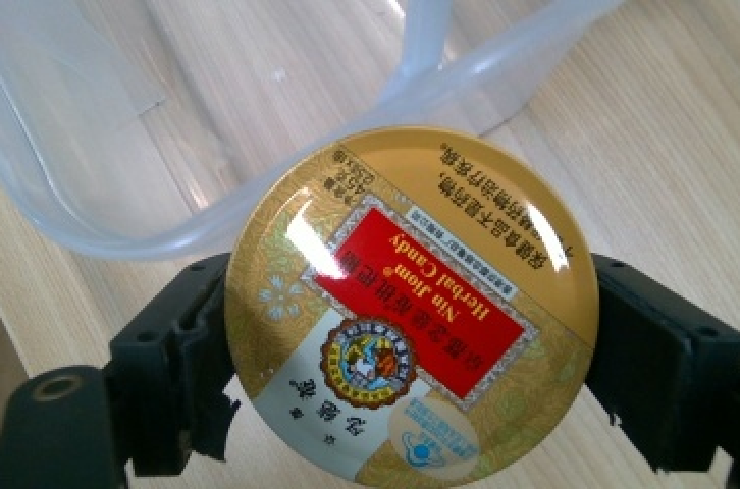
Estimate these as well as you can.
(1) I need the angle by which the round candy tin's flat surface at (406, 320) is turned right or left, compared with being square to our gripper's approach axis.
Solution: left by 3 degrees
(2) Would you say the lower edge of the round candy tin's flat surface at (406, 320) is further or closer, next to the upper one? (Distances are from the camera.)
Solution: further
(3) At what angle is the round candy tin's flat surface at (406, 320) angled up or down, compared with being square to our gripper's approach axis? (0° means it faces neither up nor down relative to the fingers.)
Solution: up by 12 degrees
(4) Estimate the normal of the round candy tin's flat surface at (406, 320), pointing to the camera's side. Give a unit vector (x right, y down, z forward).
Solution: (-0.03, 0.11, -0.99)
